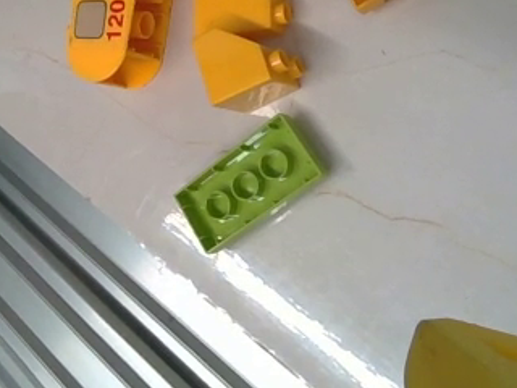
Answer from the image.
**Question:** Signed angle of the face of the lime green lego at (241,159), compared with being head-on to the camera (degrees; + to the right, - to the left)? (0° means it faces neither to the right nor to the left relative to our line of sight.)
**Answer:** -30

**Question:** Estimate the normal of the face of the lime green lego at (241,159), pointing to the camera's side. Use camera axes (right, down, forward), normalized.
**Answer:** x=-0.47, y=-0.05, z=-0.88

